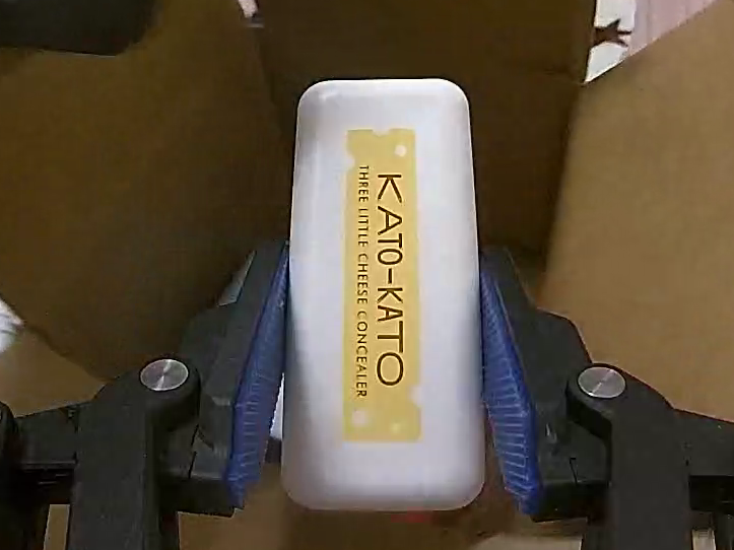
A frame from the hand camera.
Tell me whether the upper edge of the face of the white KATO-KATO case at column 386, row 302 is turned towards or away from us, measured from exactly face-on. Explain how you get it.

Normal (right, down, forward): (-0.10, -0.22, -0.97)
Result: away

